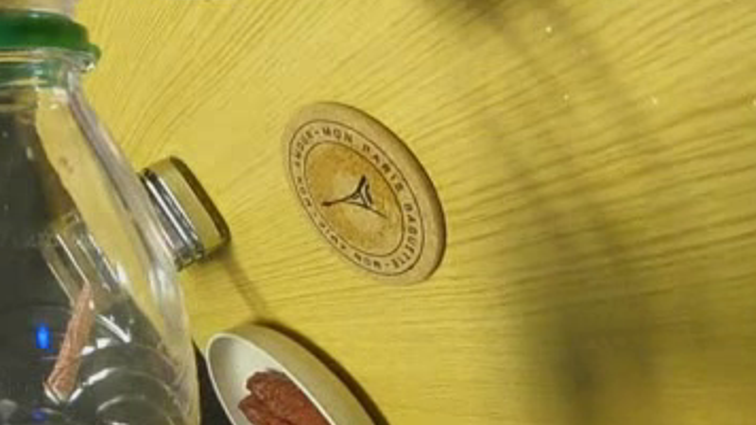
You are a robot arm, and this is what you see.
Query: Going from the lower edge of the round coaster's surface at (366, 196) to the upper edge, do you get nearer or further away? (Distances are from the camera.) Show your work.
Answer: Normal (right, down, forward): x=-0.69, y=0.48, z=-0.53
Result: Nearer.
